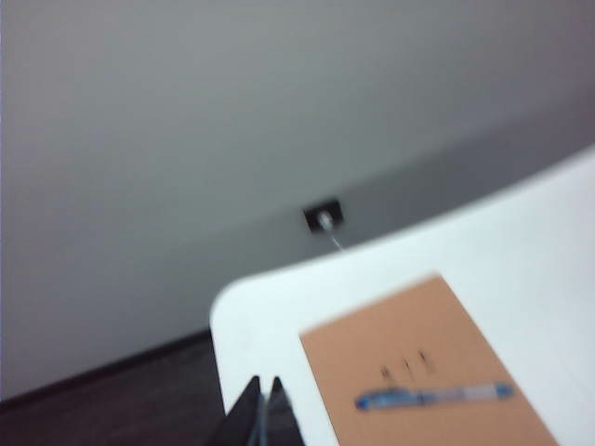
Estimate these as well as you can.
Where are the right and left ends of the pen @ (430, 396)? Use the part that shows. (512, 390) and (355, 401)
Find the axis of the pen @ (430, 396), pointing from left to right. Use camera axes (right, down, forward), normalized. [0.97, -0.14, -0.17]
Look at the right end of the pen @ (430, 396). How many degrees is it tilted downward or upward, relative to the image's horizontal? up by 4 degrees
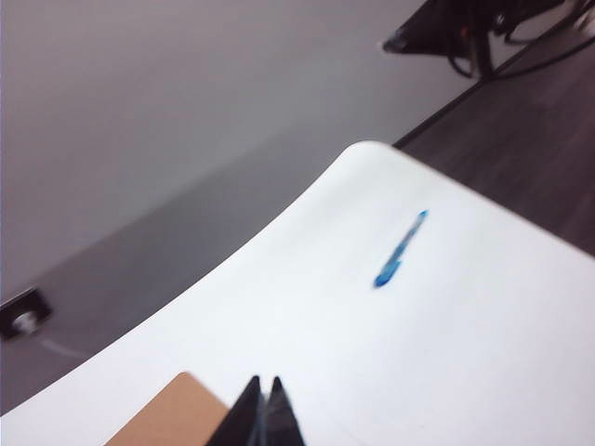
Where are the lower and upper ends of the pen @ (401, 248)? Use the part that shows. (378, 287) and (425, 209)
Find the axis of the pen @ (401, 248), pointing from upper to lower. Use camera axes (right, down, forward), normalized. [-0.53, 0.59, -0.62]
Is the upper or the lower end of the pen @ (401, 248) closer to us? lower
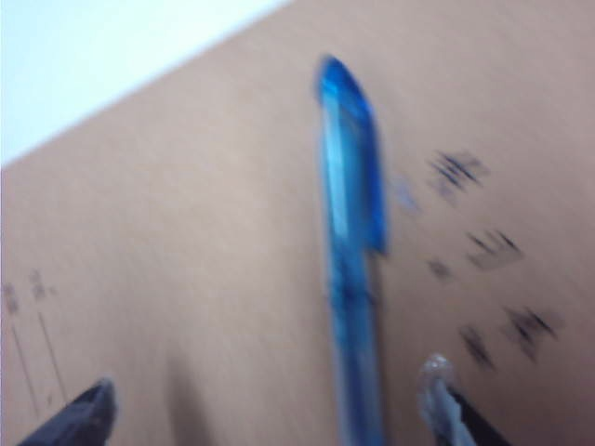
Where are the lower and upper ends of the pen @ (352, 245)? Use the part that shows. (357, 445) and (348, 55)
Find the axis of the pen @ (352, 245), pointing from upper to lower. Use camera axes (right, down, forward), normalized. [0.02, 1.00, -0.05]
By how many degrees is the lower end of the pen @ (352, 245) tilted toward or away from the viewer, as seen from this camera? 0 degrees
